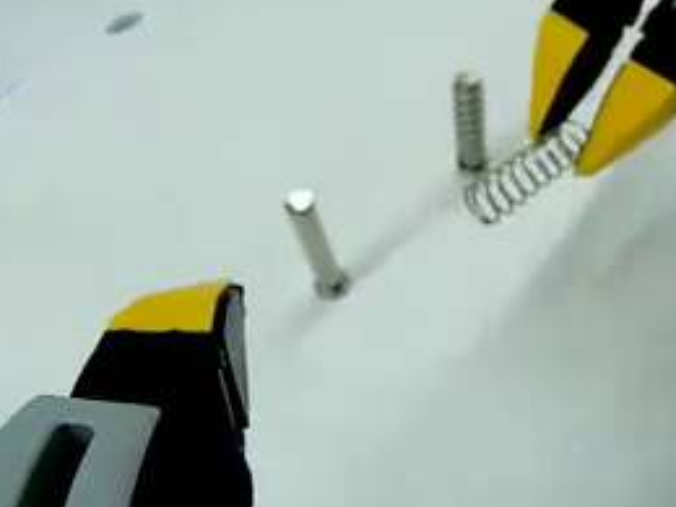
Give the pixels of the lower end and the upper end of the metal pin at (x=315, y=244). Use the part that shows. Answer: (x=338, y=297) and (x=294, y=191)
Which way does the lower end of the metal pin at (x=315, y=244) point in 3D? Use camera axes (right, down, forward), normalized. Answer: [0.21, 0.59, 0.78]
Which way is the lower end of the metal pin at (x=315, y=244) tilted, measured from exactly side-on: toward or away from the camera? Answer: Away.
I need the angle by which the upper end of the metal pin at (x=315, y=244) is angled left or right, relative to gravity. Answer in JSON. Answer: {"direction": "none", "degrees": 0}
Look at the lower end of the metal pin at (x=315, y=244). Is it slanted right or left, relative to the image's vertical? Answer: Right.
